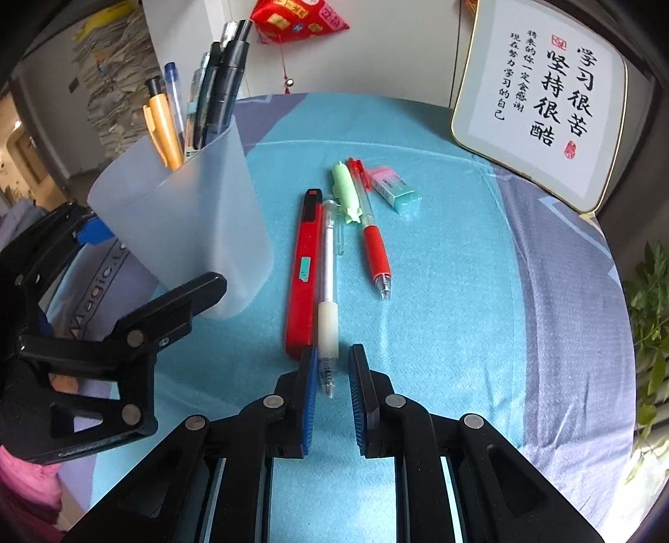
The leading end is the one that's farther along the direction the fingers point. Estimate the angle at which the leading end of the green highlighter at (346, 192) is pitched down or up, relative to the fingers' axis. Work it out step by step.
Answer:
Ends: upper (338, 162); lower (354, 223)
Axis, lower to upper (right, down, forward): x=-0.16, y=-0.89, z=0.42
Fingers: x=-0.01, y=-0.20, z=0.98
Result: up by 53 degrees
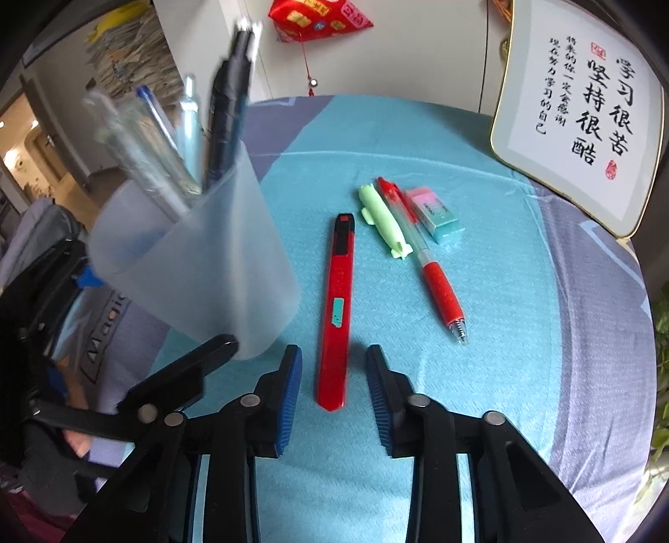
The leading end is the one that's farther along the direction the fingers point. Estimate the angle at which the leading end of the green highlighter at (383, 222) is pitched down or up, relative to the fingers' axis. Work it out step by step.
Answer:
Ends: upper (360, 187); lower (405, 257)
Axis, lower to upper (right, down, forward): x=-0.32, y=-0.79, z=0.52
Fingers: x=-0.01, y=-0.20, z=0.98
Result: up by 44 degrees
